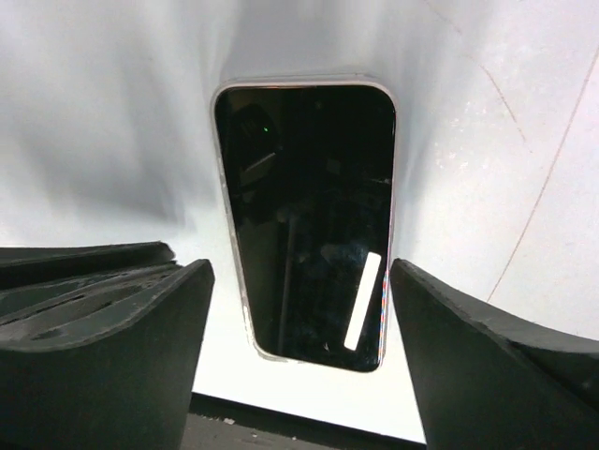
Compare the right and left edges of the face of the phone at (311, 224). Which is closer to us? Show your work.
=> Normal (right, down, forward): x=-0.18, y=0.43, z=-0.88
Result: right
